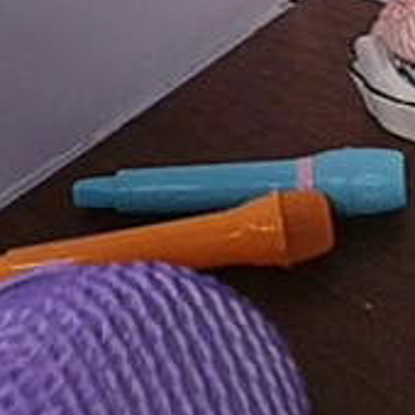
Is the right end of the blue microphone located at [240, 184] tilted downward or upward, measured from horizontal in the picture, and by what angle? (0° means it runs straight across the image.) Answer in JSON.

{"direction": "up", "degrees": 4}

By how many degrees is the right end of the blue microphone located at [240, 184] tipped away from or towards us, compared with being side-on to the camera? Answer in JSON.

{"direction": "towards", "degrees": 16}

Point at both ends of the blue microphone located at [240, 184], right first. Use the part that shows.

[406, 170] and [74, 196]

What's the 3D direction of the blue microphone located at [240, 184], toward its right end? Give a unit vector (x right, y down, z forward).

x=0.95, y=-0.06, z=-0.30

